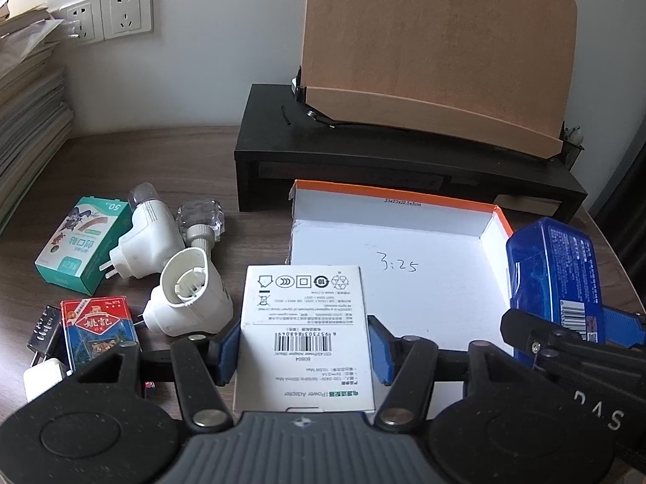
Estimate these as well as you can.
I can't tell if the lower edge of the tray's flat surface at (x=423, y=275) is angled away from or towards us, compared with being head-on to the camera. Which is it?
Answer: towards us
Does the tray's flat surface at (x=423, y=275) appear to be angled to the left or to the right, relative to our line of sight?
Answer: to the right
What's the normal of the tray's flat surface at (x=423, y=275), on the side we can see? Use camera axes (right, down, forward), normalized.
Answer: (0.12, -0.67, -0.73)
